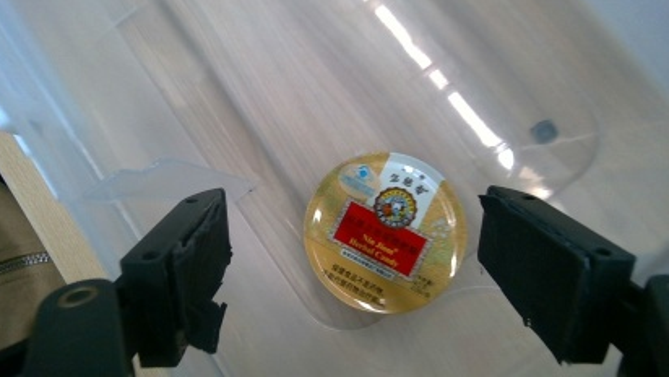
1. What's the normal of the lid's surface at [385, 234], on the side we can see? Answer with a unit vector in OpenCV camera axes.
x=-0.09, y=-0.06, z=-0.99
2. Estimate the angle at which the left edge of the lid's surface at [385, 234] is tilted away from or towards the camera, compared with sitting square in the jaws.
away by 7 degrees
